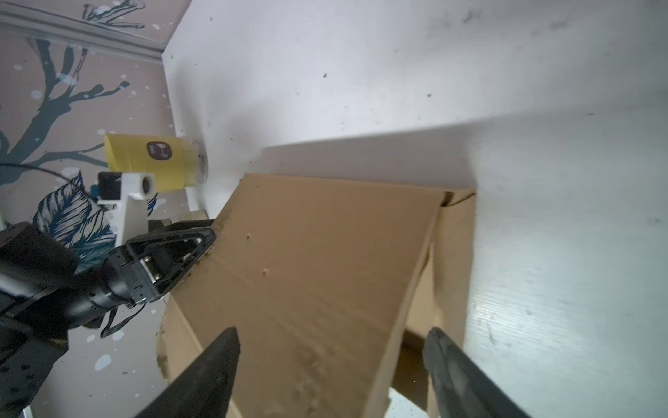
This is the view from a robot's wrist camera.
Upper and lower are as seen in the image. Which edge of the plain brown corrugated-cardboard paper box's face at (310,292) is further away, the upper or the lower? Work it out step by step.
Normal (right, down, forward): [-0.51, -0.57, -0.65]
Result: Upper.
